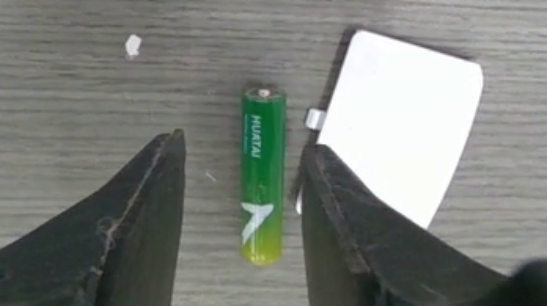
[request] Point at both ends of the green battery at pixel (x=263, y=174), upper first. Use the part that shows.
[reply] (x=265, y=87) and (x=261, y=264)
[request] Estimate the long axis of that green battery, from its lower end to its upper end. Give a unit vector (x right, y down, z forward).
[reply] [0.02, -0.91, -0.40]
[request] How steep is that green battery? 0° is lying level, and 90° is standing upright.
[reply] 2 degrees.
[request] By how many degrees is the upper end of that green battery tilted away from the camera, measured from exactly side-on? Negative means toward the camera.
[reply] -26
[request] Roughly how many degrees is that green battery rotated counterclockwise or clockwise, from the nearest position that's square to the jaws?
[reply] 0 degrees.
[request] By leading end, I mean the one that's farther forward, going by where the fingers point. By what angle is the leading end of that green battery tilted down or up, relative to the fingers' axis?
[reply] 57 degrees up.
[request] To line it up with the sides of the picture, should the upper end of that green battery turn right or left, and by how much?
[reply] Turn it 1 degree left.
